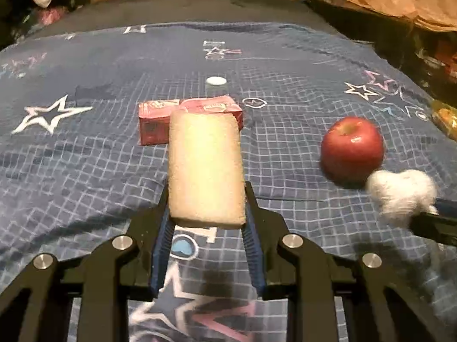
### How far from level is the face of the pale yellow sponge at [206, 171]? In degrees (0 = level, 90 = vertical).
24 degrees.

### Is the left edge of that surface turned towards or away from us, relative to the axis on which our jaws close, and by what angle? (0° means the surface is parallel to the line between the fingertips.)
0 degrees.

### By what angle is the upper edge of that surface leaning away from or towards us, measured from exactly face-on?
Away from us by 23 degrees.

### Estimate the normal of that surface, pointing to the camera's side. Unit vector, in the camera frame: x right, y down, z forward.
x=0.08, y=-0.39, z=-0.92

